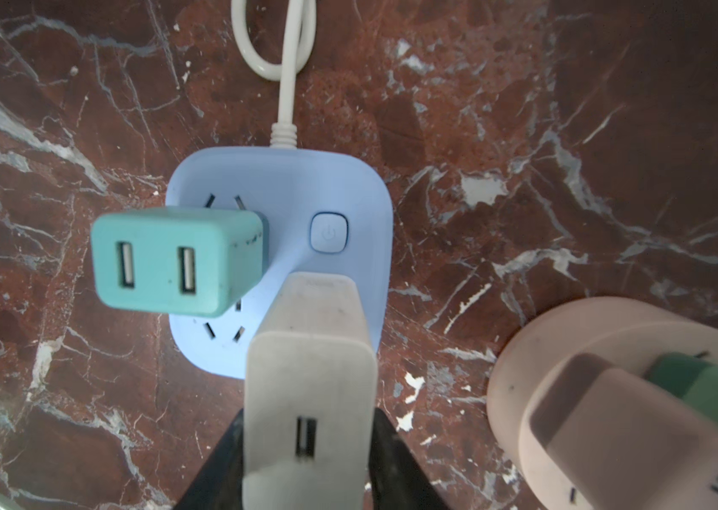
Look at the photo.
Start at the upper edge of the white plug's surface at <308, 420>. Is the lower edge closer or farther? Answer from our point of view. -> farther
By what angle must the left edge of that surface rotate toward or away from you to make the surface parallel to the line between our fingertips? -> turn it toward me by 5°
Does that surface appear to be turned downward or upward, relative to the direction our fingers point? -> upward
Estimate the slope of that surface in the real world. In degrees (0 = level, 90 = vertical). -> 3°
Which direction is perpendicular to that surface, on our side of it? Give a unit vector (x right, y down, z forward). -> [0.11, 0.15, -0.98]
